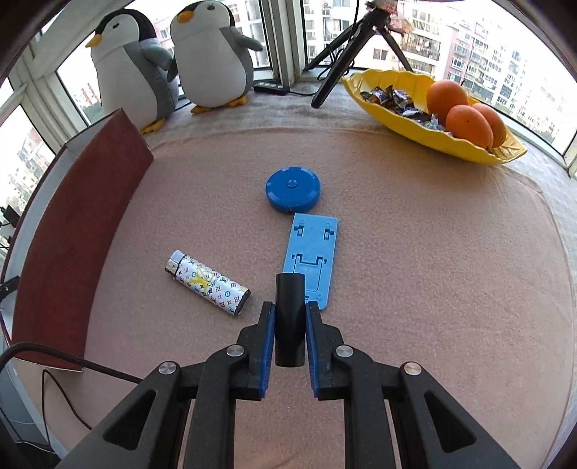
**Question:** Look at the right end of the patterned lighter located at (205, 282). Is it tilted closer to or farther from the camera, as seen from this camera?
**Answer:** Closer to the camera.

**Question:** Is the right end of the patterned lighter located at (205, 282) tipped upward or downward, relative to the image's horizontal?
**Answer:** Downward.

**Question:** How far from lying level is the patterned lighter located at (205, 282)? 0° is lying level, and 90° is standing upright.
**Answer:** 0°.

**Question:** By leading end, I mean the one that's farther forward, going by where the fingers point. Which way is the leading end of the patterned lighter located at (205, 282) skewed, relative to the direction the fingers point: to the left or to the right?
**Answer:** To the left.

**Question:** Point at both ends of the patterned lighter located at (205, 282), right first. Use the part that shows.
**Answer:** (243, 306) and (169, 257)

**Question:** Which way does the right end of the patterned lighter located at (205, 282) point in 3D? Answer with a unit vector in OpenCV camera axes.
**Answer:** [0.87, 0.37, -0.32]

